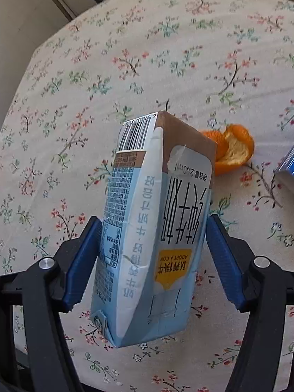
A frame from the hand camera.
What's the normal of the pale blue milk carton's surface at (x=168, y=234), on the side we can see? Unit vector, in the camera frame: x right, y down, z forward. x=0.58, y=0.11, z=-0.81
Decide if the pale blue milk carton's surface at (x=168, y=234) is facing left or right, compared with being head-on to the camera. right
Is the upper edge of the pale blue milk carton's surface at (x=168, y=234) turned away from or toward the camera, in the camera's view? toward the camera
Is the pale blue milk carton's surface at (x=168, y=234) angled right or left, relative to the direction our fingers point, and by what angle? right by 38 degrees
